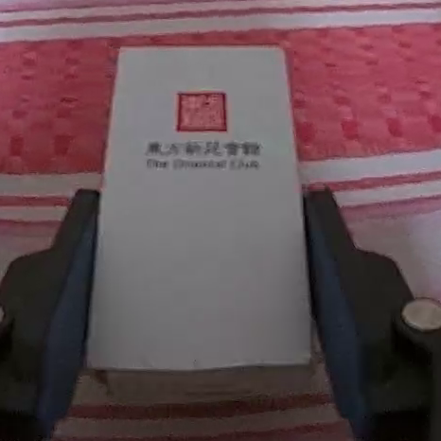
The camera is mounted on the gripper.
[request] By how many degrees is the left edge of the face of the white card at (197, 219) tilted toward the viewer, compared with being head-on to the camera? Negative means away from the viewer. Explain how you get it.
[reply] Normal (right, down, forward): [0.03, -0.43, -0.90]
Result: 0
